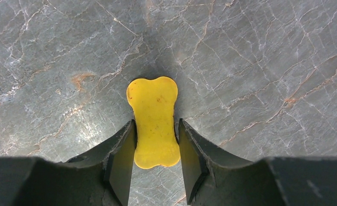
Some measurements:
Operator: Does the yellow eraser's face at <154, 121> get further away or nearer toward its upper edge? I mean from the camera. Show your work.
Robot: Normal (right, down, forward): [0.11, 0.13, -0.99]
Result: nearer
